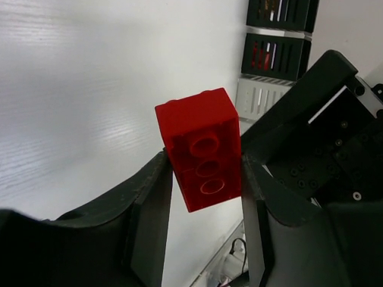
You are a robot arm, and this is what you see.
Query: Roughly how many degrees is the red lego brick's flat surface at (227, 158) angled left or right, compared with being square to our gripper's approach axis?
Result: right by 17 degrees
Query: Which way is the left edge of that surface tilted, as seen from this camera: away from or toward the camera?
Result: toward
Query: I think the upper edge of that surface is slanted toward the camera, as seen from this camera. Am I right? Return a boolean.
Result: true
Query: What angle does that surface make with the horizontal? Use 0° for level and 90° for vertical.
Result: 46 degrees
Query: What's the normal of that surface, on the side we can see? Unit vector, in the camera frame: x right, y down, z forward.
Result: [0.23, 0.66, -0.71]
